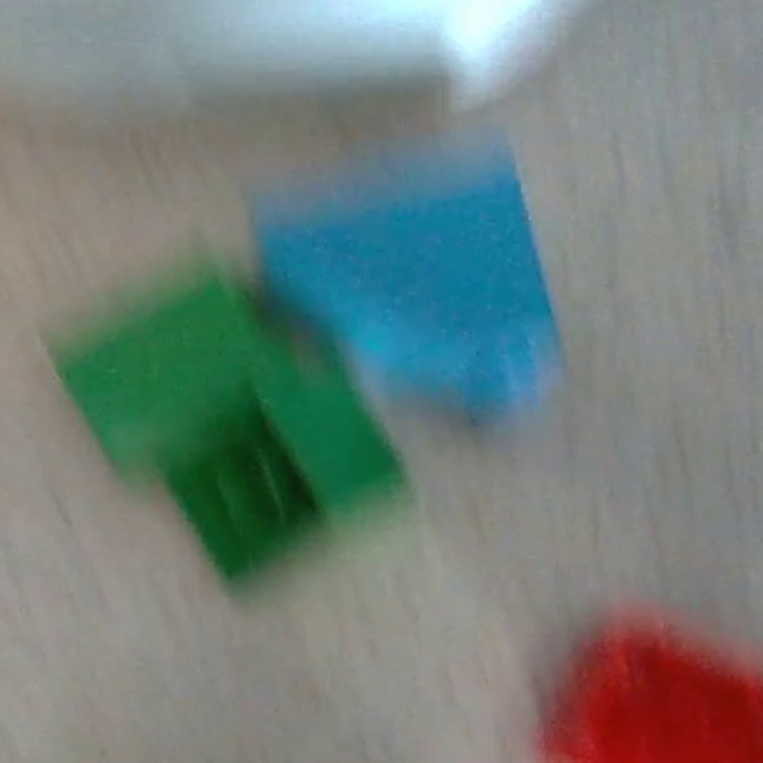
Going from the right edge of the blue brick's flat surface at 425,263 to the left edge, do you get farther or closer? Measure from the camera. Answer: closer
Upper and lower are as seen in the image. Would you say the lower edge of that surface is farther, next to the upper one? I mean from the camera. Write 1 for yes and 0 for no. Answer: 0
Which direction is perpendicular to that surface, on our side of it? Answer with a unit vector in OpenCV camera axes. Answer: (0.13, -0.25, -0.96)
